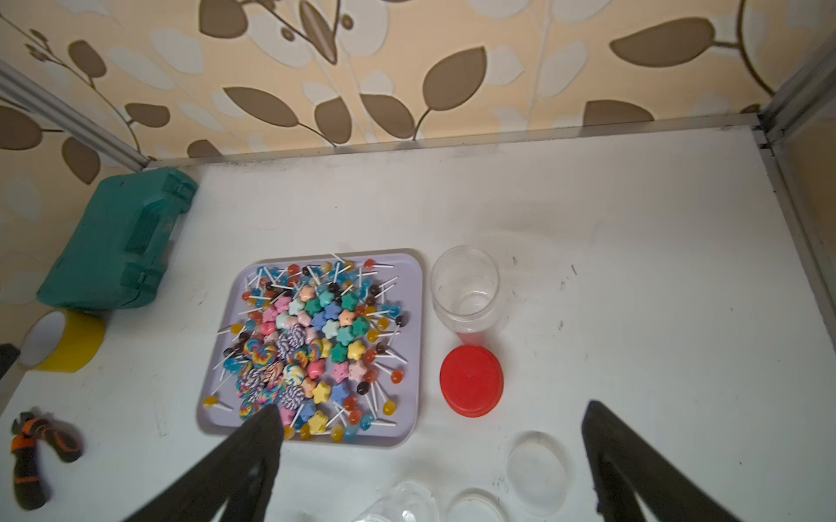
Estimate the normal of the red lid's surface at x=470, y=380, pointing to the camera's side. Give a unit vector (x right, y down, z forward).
[-0.24, -0.39, -0.89]
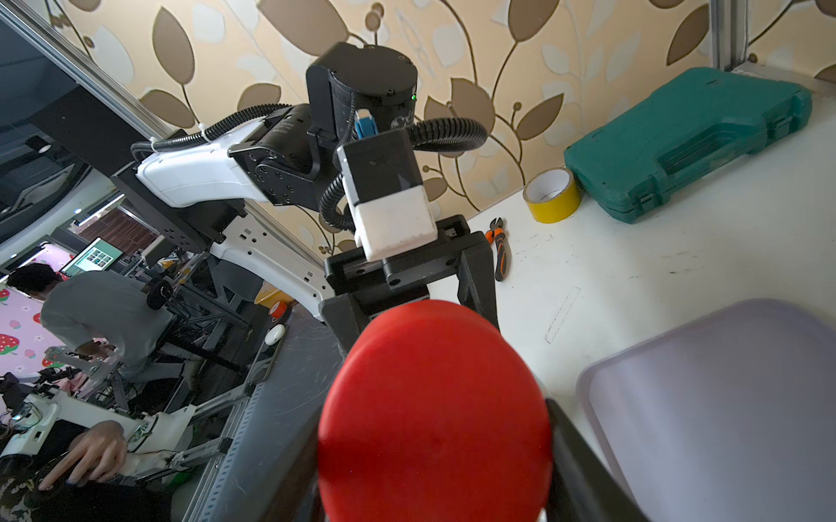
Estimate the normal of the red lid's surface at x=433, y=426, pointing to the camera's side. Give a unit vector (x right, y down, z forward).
[0.01, -0.09, -1.00]
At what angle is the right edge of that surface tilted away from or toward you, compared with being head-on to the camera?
Away by 3°
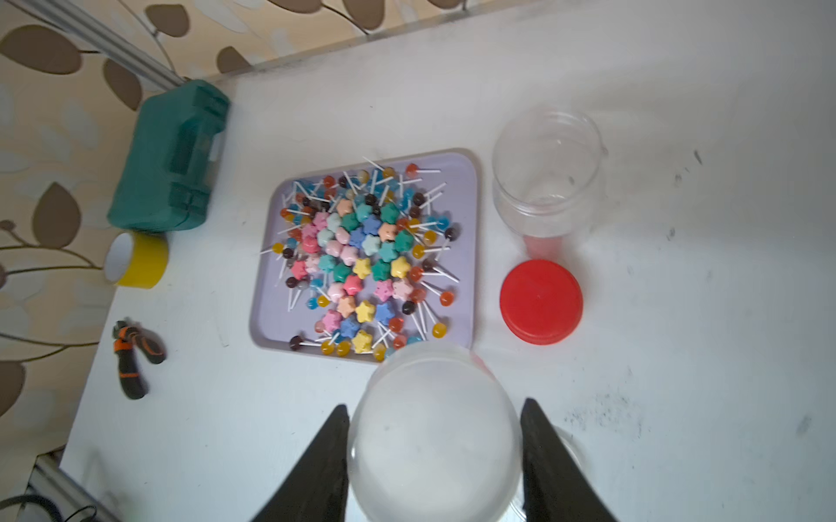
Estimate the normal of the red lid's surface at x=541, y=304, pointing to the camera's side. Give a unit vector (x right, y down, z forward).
[-0.40, -0.22, -0.89]
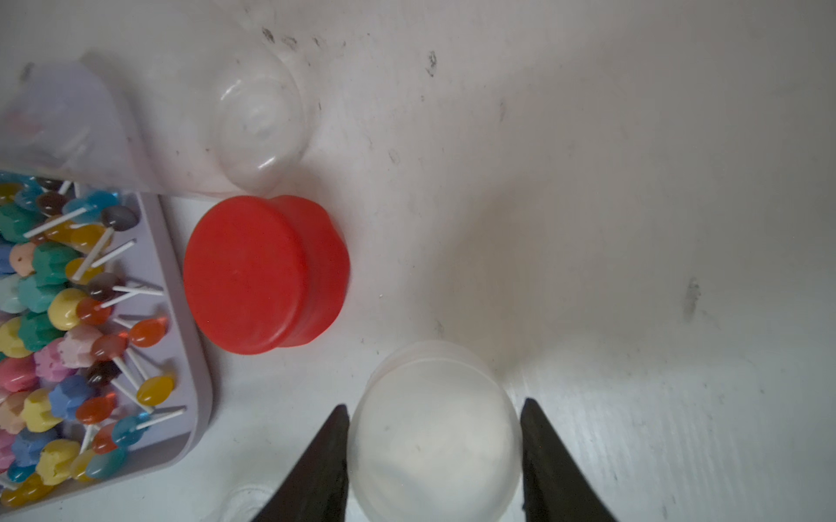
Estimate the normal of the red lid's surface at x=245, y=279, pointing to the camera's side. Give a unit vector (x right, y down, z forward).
[-0.22, 0.04, -0.97]
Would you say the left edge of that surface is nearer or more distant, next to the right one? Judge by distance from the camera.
More distant
